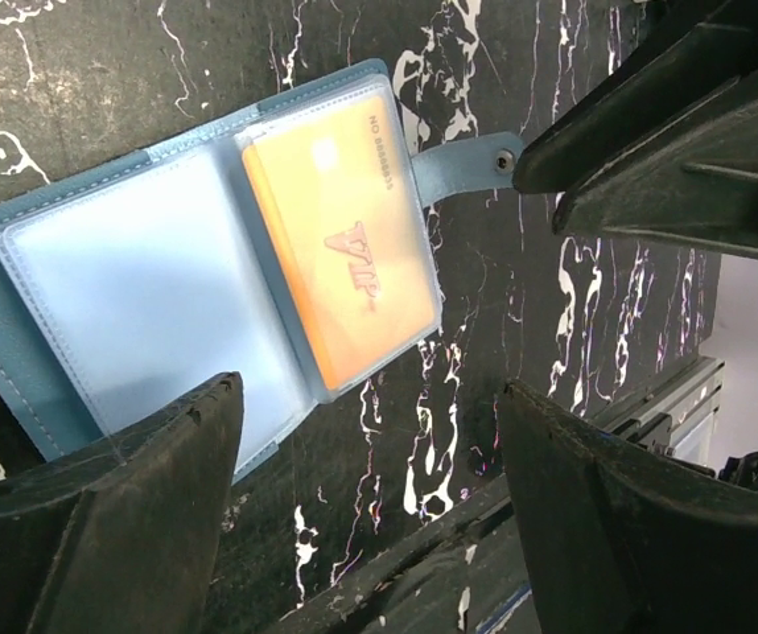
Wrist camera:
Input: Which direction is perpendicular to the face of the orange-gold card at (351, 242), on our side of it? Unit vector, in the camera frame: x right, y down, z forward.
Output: (0.64, 0.21, -0.74)
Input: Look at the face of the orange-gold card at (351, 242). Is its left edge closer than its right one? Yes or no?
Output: Yes.
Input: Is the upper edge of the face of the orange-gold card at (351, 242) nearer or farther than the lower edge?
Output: Nearer.
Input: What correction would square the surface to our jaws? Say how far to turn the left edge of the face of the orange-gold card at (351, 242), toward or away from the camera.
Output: Turn it 39° away from the camera.
